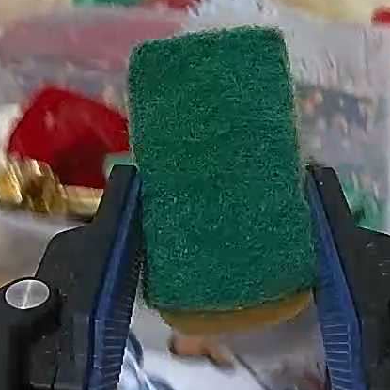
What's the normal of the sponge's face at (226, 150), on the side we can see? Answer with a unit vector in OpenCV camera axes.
x=-0.19, y=-0.34, z=-0.92

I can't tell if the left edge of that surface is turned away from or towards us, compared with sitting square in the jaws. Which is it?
Away from us

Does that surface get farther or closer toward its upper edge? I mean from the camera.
Farther

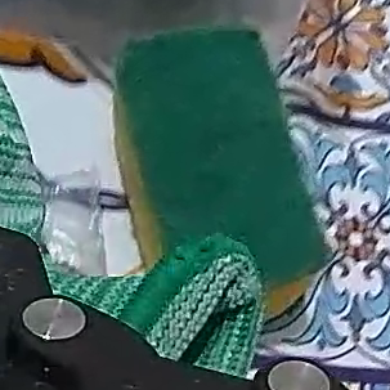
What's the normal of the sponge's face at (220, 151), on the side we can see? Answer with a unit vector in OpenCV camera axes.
x=0.16, y=-0.47, z=-0.87

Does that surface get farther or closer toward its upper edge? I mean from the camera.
Farther

